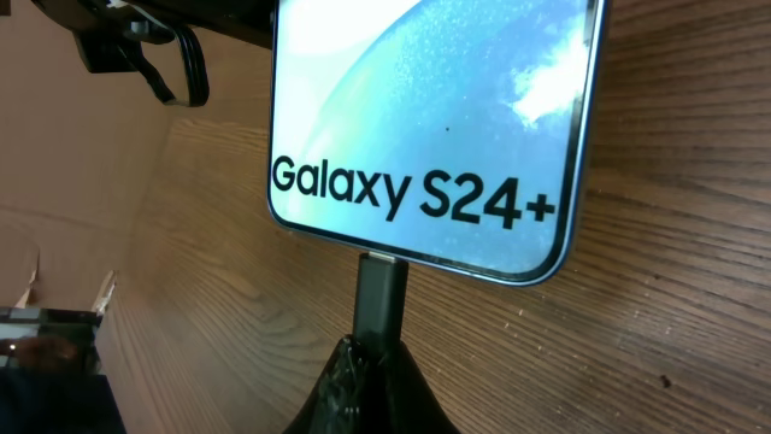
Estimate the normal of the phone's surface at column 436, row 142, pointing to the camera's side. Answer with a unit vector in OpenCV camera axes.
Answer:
(-0.51, 0.04, -0.86)
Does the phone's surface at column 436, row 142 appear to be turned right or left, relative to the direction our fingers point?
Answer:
left
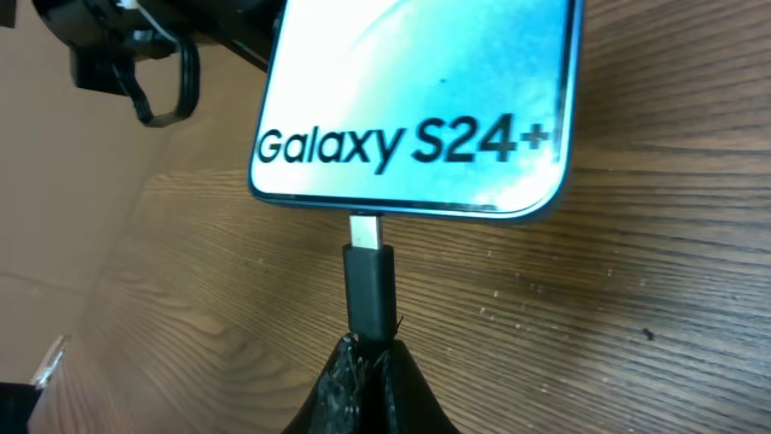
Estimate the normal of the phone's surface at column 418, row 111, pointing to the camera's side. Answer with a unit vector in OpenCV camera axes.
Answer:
(-0.47, -0.15, -0.87)
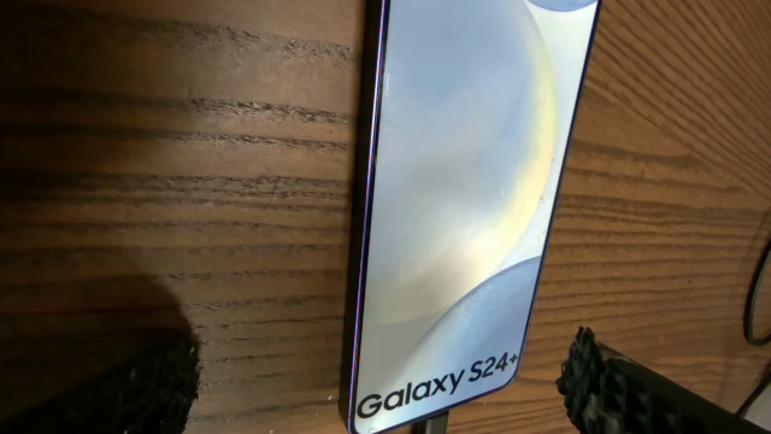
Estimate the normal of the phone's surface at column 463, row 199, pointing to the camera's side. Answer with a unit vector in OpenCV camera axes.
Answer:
(0.45, 0.30, -0.84)
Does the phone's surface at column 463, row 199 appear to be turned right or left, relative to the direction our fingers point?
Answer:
right
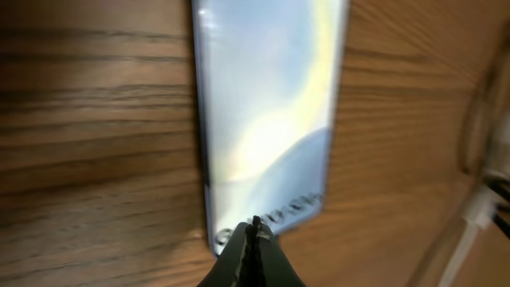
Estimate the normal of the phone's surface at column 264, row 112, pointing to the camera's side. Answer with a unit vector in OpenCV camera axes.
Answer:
(0.53, 0.31, -0.79)
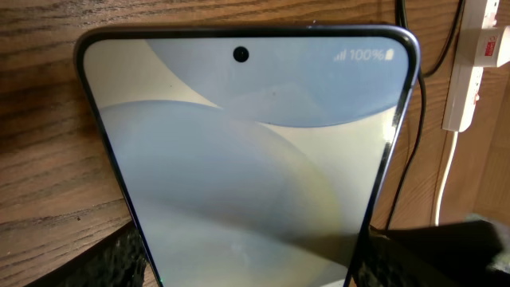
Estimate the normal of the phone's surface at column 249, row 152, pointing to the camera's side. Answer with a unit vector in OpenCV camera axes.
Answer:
(-0.01, 0.46, -0.89)
